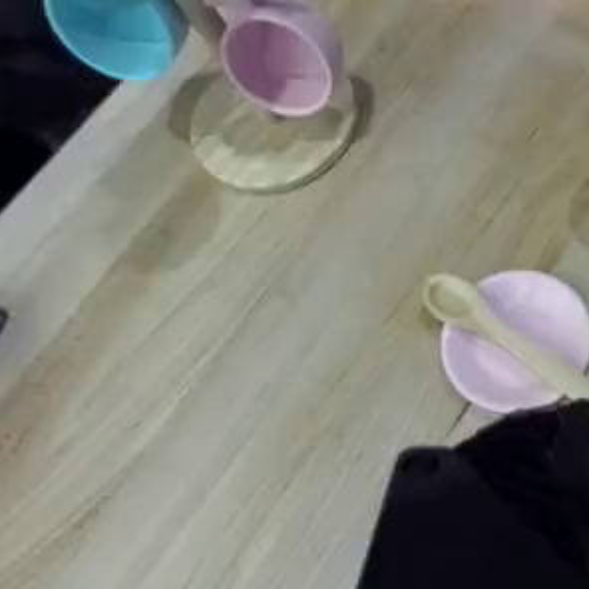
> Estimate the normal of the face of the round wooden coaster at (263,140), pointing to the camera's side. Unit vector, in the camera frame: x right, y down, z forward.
[-0.41, -0.41, -0.81]
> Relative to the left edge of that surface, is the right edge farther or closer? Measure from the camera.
closer
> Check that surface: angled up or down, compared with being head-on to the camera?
up
